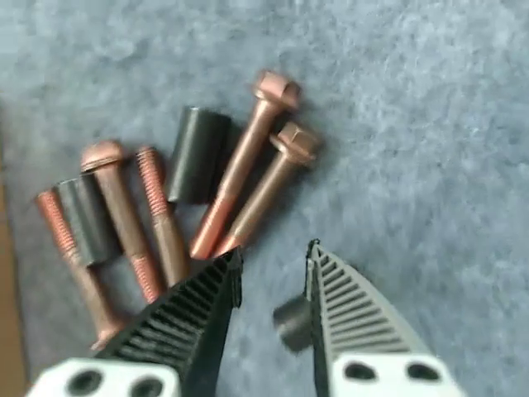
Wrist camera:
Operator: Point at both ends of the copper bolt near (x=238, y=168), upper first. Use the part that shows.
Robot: (x=282, y=75) and (x=196, y=258)
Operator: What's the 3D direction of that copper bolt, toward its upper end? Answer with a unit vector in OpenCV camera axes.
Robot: x=0.43, y=-0.86, z=-0.26
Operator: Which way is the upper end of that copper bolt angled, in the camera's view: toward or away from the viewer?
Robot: toward the viewer
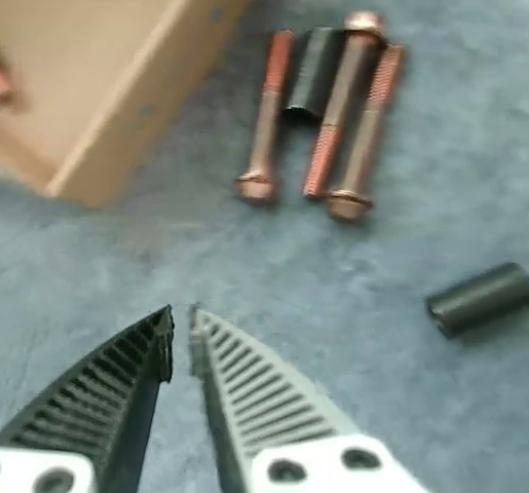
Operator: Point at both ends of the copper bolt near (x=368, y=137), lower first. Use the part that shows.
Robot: (x=344, y=220) and (x=394, y=44)
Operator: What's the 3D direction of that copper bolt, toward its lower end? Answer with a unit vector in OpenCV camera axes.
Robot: x=-0.28, y=0.95, z=-0.13
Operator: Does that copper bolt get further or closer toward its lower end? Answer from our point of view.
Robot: closer
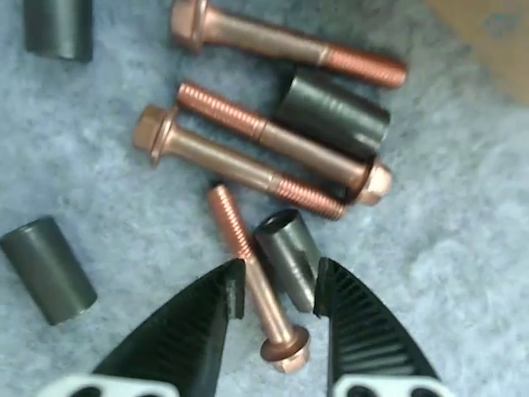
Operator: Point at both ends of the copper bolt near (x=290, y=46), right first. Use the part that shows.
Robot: (x=406, y=75) and (x=171, y=15)
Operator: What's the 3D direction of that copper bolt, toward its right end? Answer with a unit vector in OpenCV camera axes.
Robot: x=0.97, y=0.15, z=0.19
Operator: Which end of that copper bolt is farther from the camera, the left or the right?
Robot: the right end
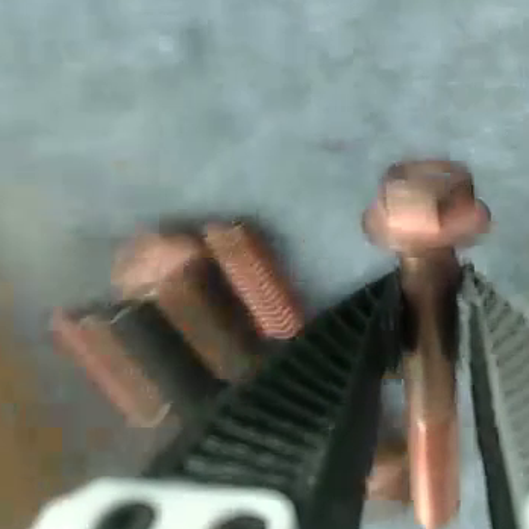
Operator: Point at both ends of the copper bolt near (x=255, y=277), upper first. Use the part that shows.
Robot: (x=219, y=217) and (x=292, y=337)
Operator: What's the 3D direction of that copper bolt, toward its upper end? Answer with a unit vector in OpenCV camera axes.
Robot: x=-0.50, y=-0.84, z=-0.21
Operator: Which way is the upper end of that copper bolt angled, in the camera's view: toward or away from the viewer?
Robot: toward the viewer
